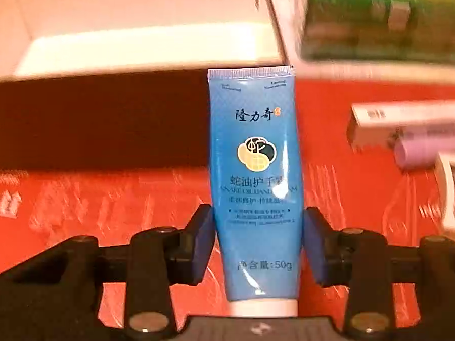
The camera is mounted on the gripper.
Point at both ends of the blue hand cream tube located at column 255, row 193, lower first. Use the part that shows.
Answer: column 262, row 318 and column 247, row 66
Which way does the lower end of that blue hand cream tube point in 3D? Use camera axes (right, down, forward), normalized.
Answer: [0.03, 0.95, -0.31]
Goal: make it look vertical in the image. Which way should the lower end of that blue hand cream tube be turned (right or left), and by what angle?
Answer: turn it left by 3°
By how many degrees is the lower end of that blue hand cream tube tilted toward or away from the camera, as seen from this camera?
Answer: toward by 16°
